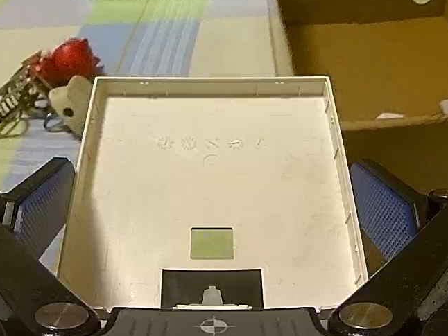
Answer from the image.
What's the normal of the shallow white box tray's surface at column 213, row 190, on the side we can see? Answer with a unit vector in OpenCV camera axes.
x=0.03, y=-0.56, z=-0.83
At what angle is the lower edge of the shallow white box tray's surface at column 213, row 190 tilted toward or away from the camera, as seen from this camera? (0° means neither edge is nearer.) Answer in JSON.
{"direction": "toward", "degrees": 31}
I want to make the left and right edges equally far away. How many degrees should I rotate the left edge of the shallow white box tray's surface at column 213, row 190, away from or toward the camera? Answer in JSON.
{"turn": "away", "degrees": 1}
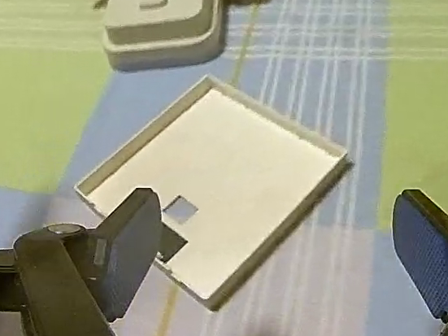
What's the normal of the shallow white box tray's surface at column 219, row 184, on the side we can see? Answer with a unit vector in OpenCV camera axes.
x=-0.19, y=-0.60, z=-0.78
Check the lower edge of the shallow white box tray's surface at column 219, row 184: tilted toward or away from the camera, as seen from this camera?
toward
